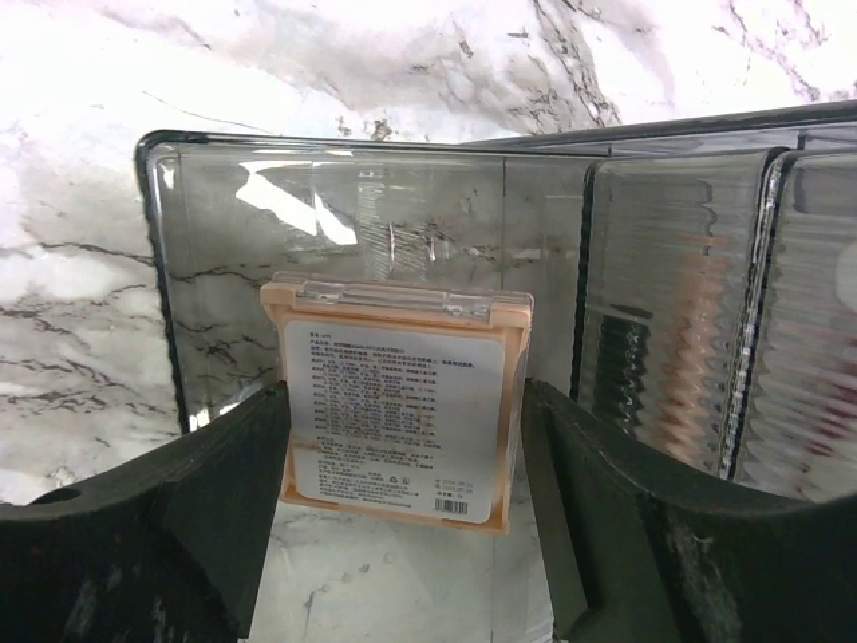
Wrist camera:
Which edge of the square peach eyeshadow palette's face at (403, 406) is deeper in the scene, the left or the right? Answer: left
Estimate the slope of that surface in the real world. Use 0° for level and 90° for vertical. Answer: 35°
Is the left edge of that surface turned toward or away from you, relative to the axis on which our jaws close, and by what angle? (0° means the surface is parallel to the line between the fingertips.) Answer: 6° away
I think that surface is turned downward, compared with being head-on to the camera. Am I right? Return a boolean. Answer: true
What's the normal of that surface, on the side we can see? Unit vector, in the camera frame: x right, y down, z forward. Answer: [-0.11, 0.37, -0.92]
